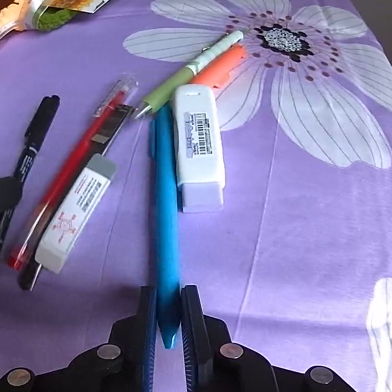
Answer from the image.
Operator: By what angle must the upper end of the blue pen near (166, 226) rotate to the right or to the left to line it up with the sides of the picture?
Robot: Turn it to the right by 2 deg
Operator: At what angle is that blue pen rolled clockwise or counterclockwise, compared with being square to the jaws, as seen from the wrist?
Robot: Counterclockwise by 2 deg
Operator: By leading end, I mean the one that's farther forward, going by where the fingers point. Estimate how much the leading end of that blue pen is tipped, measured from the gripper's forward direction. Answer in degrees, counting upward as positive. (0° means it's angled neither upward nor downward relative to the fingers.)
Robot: 50
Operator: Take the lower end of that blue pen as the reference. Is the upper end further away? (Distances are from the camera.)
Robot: Yes
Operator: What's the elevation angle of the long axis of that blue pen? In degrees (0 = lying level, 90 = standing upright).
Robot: 2 deg
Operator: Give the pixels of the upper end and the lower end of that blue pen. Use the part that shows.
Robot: (163, 104) and (169, 348)
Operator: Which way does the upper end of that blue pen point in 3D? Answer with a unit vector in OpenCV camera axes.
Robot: [-0.07, -0.87, 0.49]
